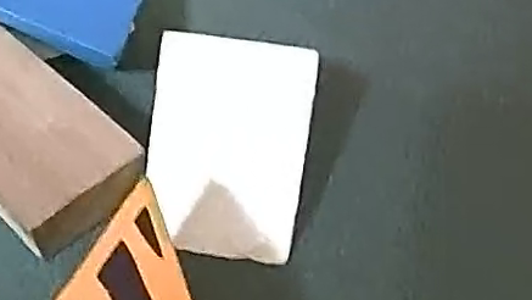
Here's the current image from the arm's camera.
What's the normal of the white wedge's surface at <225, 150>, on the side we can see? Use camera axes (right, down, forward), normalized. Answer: x=0.05, y=0.02, z=-1.00
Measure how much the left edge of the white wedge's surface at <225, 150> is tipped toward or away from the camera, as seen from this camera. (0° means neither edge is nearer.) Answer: 0 degrees
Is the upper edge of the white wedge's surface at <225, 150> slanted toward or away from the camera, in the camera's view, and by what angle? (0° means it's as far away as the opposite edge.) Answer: 1 degree toward the camera
